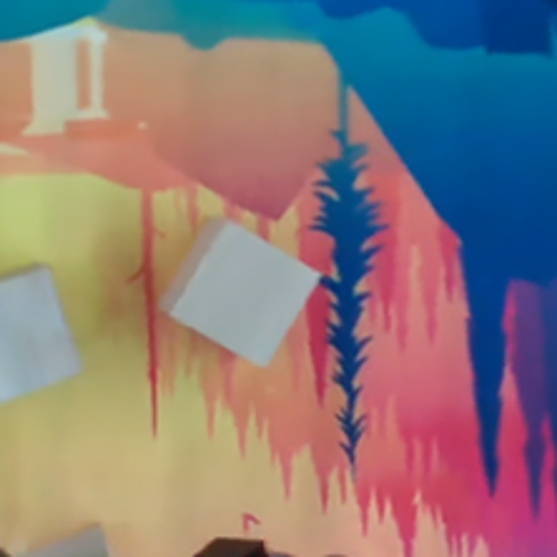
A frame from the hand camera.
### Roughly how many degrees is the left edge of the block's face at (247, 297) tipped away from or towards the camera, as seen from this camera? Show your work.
Normal (right, down, forward): x=0.19, y=0.05, z=-0.98
Result: Towards by 9°

